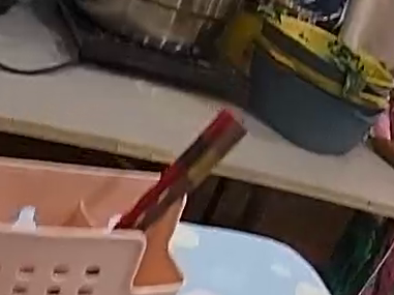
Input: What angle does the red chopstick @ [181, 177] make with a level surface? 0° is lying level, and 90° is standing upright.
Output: 64°.
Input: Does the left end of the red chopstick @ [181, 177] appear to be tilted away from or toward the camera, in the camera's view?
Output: Away from the camera.
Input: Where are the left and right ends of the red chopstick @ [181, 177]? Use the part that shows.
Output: [122, 234] and [238, 119]
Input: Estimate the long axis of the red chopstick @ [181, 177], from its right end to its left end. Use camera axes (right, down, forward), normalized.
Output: [-0.71, 0.69, 0.13]
